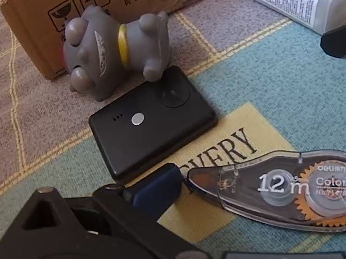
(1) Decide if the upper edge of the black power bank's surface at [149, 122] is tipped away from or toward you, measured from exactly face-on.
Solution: Away.
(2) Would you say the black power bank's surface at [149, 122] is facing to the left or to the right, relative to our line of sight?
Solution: Left.
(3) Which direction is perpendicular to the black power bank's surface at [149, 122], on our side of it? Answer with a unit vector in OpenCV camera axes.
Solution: [-0.26, -0.51, -0.82]
